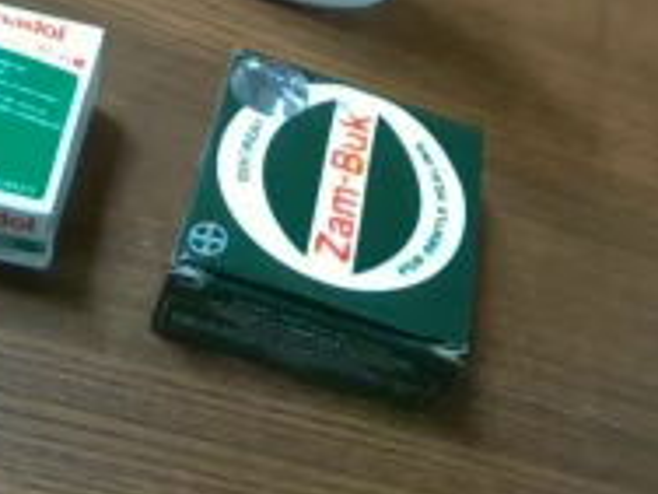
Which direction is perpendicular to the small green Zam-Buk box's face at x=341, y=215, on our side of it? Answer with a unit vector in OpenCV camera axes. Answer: [0.29, -0.55, -0.79]
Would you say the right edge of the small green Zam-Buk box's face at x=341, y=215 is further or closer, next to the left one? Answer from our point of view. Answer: further
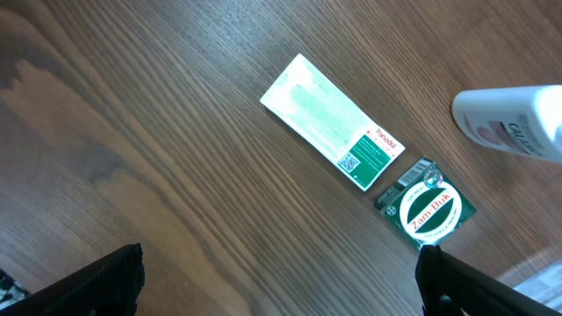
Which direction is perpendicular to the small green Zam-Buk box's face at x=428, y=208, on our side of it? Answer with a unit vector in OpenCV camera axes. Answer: [0.03, 0.14, -0.99]
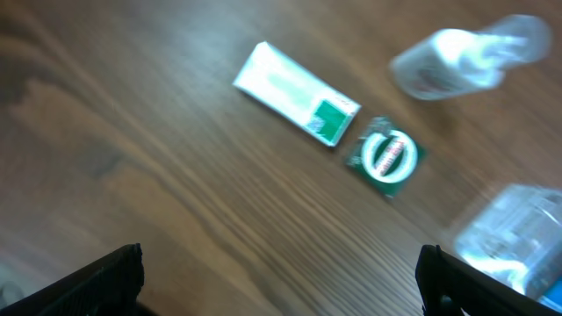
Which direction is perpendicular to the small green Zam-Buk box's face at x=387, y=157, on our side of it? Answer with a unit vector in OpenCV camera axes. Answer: [0.07, 0.03, -1.00]
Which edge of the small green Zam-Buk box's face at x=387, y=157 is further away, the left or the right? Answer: the right edge
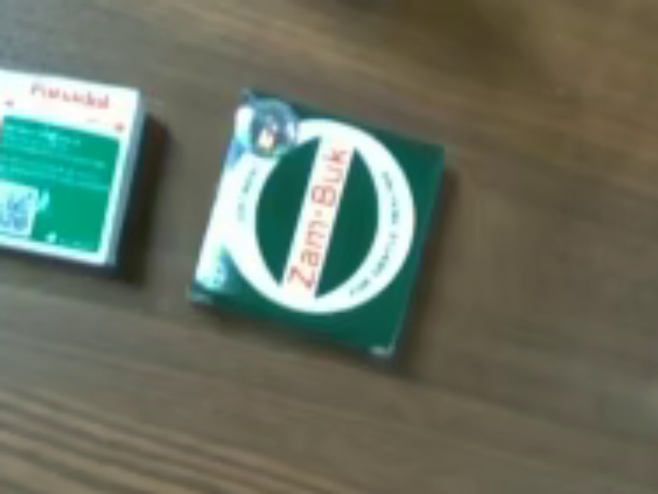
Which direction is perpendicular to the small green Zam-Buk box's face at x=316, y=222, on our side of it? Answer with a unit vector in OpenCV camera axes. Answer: [0.14, -0.15, -0.98]
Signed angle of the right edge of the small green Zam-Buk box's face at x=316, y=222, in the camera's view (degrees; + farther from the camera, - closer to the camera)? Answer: 7
